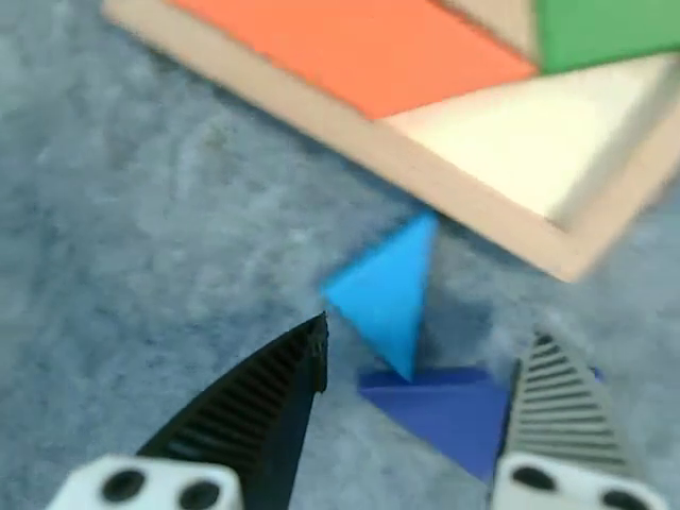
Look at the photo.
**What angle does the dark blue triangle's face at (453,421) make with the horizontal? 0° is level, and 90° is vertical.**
2°

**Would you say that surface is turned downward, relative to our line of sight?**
Yes

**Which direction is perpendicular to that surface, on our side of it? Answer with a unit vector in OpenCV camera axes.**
[-0.06, 0.42, -0.90]

